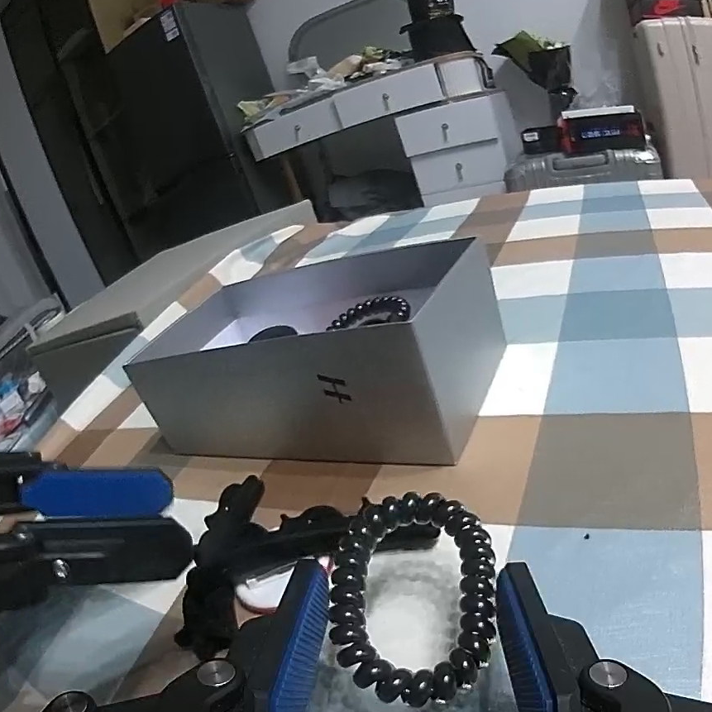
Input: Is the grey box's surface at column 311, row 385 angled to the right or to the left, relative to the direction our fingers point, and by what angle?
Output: 23 deg to the left
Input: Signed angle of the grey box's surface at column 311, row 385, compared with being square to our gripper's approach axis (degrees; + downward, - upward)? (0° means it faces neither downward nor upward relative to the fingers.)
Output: 28
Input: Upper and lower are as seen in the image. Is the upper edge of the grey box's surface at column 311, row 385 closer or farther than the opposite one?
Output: Closer
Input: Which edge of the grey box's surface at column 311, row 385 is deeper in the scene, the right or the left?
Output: The left edge
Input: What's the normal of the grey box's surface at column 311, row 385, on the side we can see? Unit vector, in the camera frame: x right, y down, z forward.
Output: x=-0.43, y=0.52, z=-0.74
